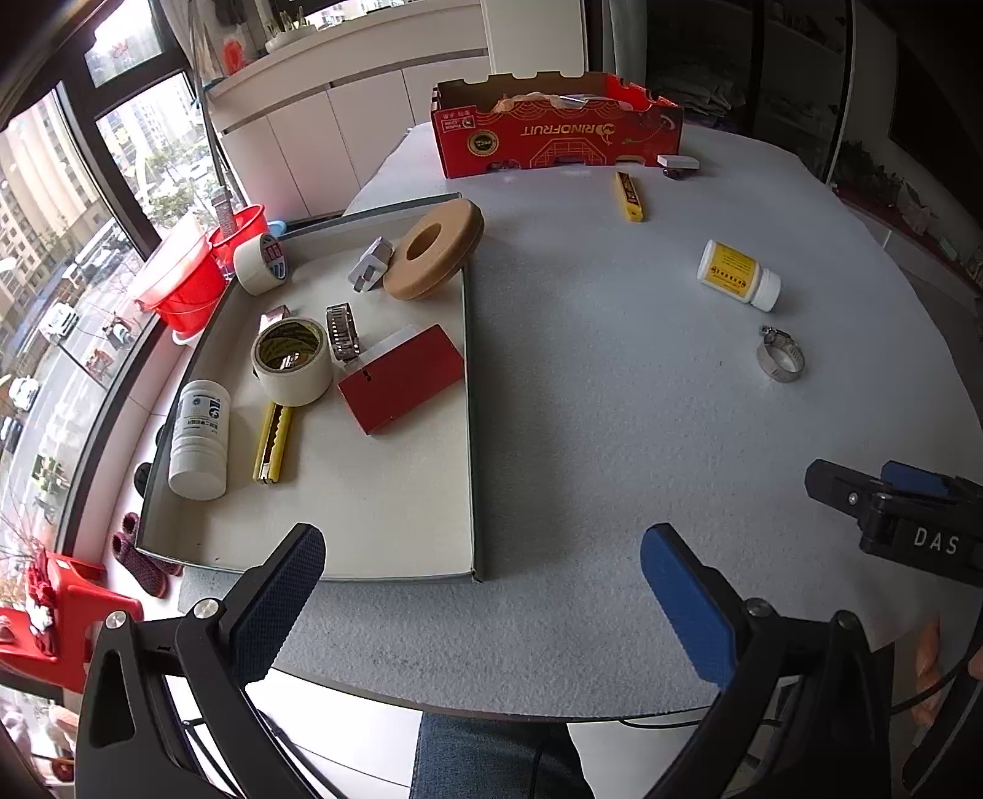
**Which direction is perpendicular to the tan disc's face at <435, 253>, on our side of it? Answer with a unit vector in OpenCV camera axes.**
[-0.60, -0.40, -0.70]

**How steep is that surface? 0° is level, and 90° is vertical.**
31°

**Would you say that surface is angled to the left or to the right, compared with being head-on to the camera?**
left

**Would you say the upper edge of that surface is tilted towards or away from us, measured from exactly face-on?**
away

